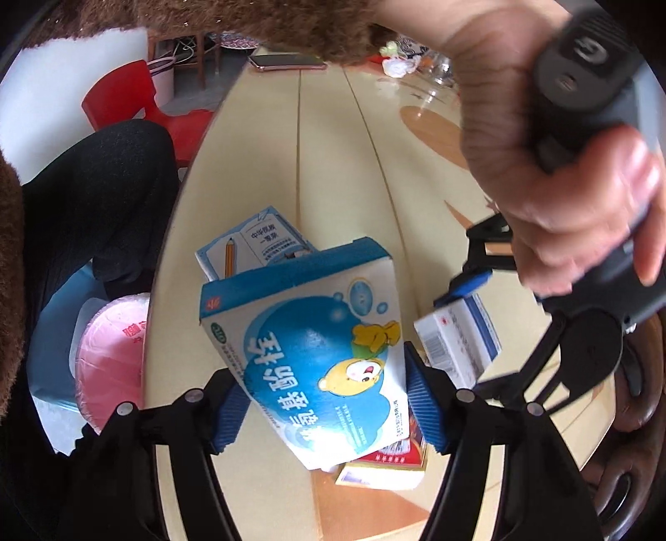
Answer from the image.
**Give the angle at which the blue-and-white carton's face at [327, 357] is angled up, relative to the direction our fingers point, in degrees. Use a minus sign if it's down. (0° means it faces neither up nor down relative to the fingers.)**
-5

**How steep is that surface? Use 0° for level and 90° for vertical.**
44°

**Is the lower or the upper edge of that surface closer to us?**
the upper edge

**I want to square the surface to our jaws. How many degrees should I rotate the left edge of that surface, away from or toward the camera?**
turn it away from the camera by 14°

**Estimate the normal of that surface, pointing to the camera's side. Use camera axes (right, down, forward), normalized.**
[0.26, 0.29, -0.92]

